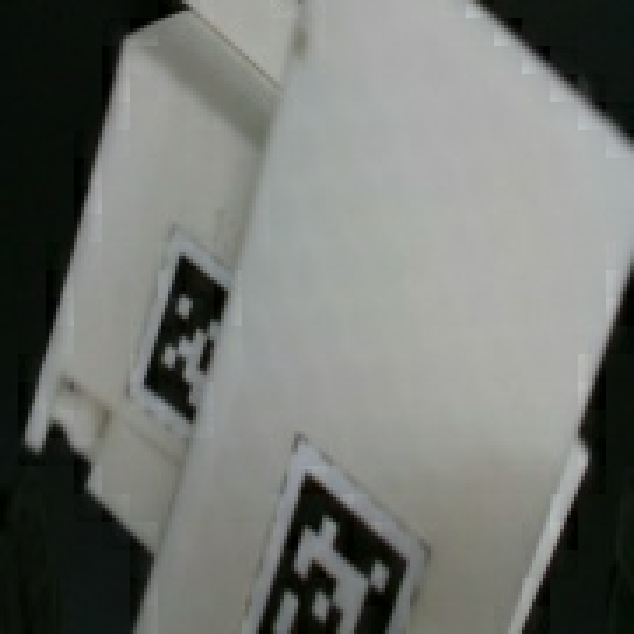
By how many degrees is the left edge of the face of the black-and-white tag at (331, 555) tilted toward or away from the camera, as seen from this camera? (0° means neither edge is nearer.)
6 degrees toward the camera
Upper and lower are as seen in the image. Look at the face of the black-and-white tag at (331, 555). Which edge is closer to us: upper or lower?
the upper edge
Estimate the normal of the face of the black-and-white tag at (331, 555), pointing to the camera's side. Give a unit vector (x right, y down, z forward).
(0.07, 0.30, -0.95)
